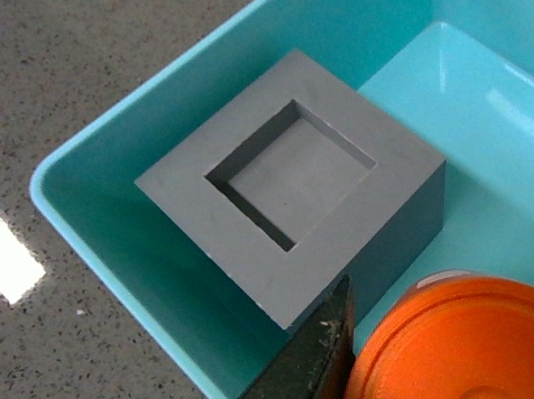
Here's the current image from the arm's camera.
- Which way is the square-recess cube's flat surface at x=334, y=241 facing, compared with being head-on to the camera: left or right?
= Left.
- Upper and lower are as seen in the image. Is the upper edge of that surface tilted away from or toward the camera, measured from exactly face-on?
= Away from the camera.
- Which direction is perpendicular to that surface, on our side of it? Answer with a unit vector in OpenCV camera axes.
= [-0.25, -0.44, -0.86]
